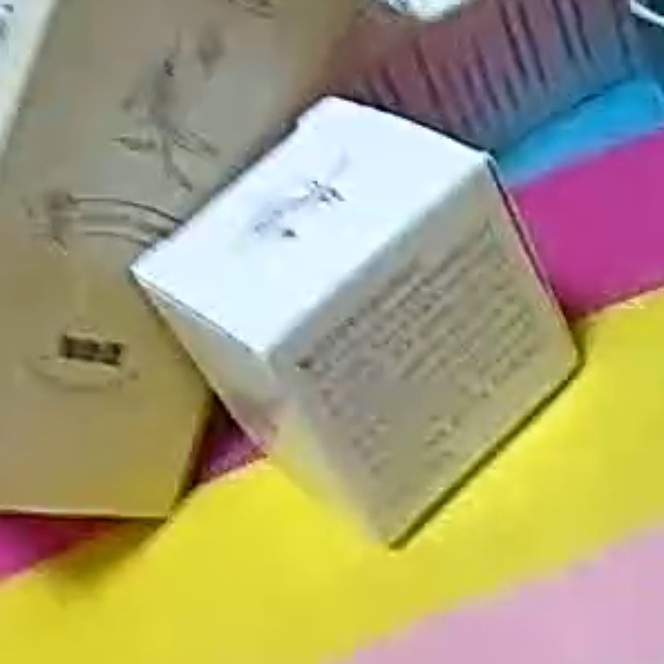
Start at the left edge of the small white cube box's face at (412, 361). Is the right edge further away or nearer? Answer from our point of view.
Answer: Further away.
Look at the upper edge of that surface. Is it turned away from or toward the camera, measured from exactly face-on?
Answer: Toward.
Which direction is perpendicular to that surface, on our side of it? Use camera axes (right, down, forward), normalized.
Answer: [0.46, 0.31, -0.83]
